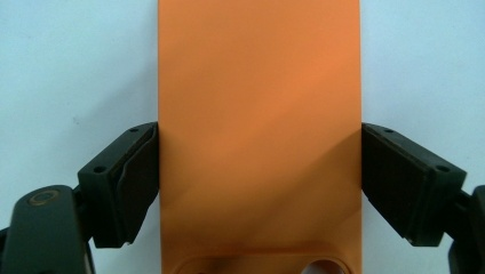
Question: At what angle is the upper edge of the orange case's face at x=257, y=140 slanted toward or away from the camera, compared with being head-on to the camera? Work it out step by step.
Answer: Normal (right, down, forward): [0.04, 0.02, -1.00]
Result: Toward by 2°

